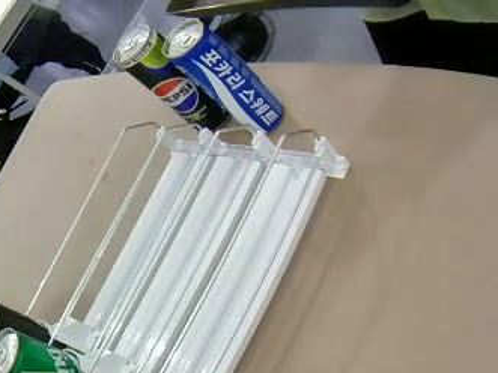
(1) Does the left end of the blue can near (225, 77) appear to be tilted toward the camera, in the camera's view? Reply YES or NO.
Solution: YES
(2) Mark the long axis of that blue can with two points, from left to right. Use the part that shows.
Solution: (173, 29) and (274, 128)
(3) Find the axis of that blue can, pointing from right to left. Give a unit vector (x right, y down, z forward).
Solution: [-0.59, -0.58, -0.56]
